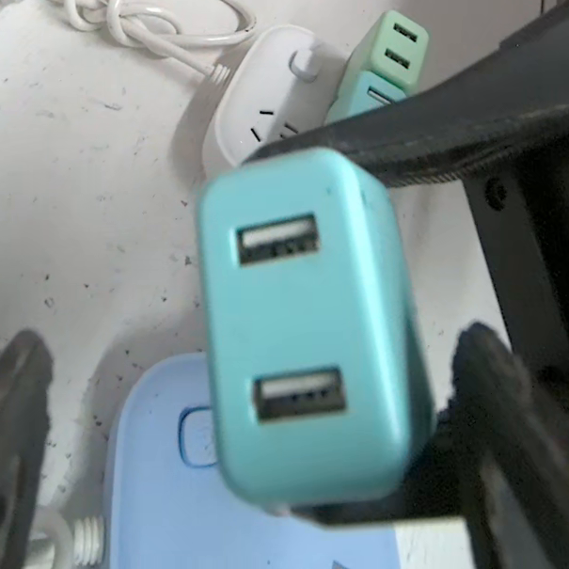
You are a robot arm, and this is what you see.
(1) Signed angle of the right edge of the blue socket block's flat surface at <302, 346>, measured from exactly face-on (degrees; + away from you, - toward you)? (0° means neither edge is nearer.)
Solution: -10
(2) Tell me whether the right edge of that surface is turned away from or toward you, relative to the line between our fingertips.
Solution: Toward me
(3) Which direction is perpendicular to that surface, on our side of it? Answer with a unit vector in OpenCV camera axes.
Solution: (-0.20, 0.06, -0.98)
